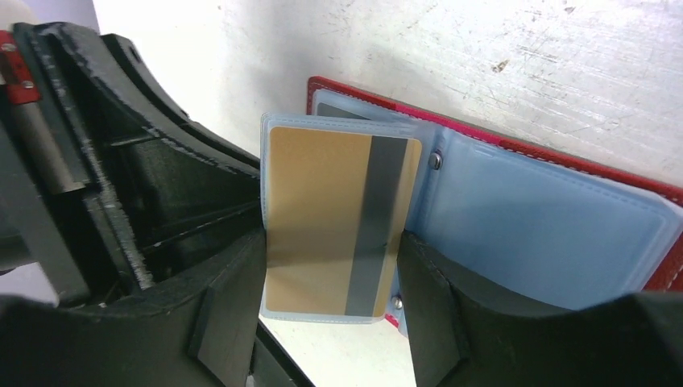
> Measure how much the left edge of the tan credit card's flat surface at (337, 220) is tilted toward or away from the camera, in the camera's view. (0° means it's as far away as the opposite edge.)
0°
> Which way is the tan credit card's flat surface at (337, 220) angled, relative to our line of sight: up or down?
down
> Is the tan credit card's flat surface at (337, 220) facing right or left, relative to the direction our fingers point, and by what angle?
0°
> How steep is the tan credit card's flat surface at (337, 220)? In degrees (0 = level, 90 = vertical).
45°
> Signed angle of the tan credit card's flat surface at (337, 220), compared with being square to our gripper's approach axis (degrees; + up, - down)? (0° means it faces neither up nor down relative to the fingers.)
27
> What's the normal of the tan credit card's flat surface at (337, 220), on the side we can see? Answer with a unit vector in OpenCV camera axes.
x=0.00, y=0.40, z=-0.92
